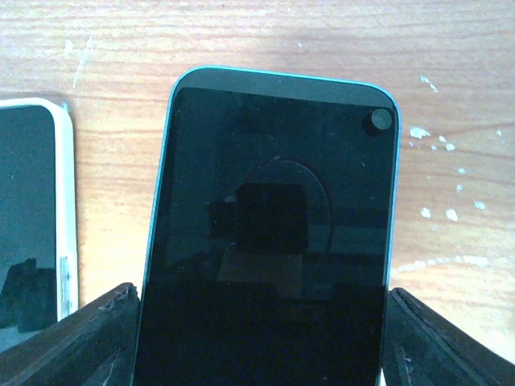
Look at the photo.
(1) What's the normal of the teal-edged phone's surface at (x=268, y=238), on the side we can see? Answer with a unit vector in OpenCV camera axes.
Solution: (0.00, -0.05, -1.00)
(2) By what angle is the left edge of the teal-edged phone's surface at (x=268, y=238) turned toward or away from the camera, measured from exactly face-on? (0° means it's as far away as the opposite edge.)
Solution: 2° toward the camera.
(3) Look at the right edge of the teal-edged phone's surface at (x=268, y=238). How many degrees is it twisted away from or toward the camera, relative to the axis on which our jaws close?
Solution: 1° away from the camera.
